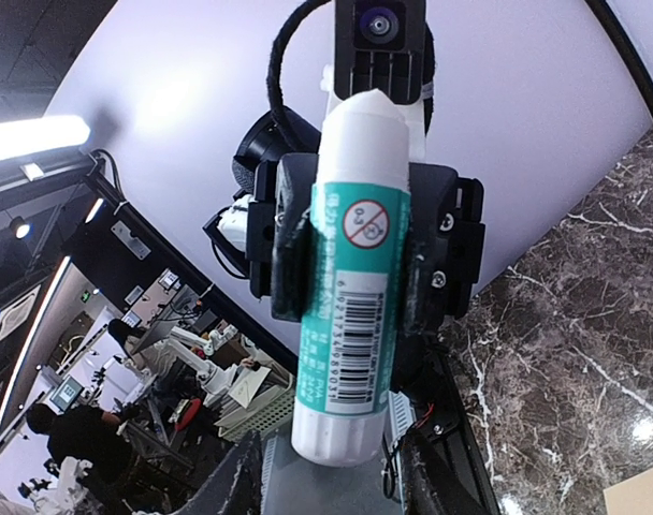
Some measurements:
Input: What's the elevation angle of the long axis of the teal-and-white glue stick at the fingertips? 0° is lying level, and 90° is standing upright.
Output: 39°
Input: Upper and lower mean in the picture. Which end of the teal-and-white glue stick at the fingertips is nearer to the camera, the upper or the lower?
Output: upper
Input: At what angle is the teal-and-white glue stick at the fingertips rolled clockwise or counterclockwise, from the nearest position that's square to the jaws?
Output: clockwise by 7°
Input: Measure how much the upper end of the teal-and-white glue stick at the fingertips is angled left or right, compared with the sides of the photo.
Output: right by 6°
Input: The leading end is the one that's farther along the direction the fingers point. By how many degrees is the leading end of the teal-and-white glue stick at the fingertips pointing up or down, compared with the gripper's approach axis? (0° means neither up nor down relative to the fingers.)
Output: up by 71°
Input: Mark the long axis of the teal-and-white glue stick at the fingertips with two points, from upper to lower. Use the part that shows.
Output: [373, 90] and [330, 466]
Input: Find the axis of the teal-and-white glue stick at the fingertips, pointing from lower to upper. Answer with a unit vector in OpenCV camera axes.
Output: [0.10, -0.99, -0.12]
